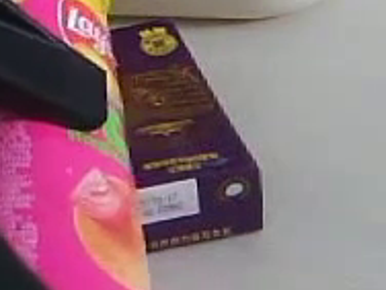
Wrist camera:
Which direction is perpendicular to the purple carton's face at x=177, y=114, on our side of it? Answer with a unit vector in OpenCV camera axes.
[-0.08, -0.70, -0.71]
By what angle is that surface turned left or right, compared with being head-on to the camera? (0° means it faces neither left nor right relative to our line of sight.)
7° left
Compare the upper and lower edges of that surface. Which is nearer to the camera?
Lower
